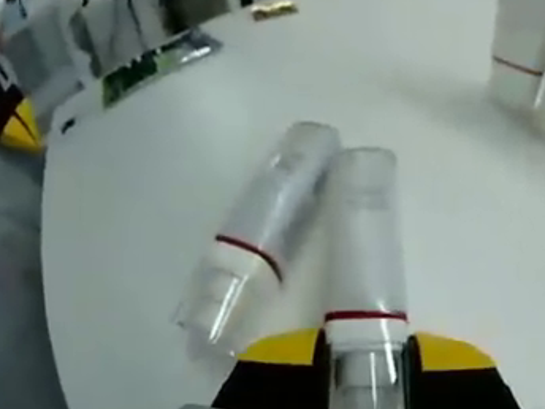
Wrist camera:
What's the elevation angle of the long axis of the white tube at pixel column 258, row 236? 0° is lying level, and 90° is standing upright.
2 degrees
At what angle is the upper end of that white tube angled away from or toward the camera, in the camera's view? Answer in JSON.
{"direction": "away", "degrees": 27}
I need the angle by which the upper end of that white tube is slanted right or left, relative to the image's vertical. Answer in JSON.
{"direction": "right", "degrees": 29}
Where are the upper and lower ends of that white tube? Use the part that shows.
column 324, row 122 and column 199, row 353
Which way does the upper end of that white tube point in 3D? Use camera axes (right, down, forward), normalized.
[0.44, -0.76, 0.48]
